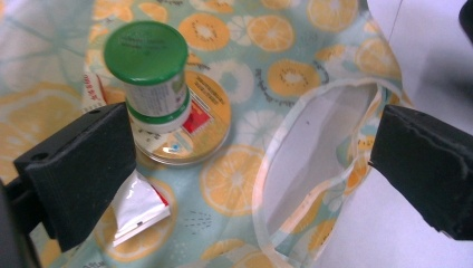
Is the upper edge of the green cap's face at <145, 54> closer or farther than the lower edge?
Farther.
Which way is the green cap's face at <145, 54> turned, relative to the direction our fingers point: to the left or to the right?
Right.
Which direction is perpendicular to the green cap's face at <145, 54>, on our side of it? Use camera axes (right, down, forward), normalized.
(0.14, -0.41, -0.90)
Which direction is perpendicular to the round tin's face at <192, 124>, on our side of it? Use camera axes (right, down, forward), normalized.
(0.13, -0.40, -0.91)
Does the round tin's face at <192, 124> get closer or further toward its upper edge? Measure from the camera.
Further.
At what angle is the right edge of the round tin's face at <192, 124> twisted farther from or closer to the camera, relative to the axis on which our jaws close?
Farther by 7 degrees.
